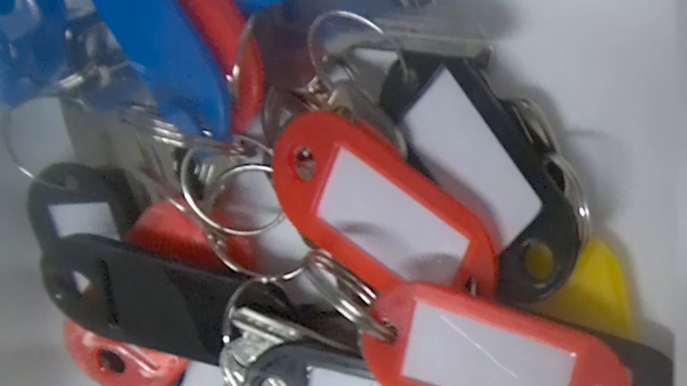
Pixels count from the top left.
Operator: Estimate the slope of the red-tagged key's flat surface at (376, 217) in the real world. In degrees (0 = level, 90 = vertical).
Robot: 5°
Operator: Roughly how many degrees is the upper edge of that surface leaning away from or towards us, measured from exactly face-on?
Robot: 0°
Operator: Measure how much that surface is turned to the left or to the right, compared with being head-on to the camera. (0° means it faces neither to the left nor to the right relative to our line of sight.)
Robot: 26° left
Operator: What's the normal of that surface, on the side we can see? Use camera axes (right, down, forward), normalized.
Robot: x=-0.48, y=-0.02, z=-0.88
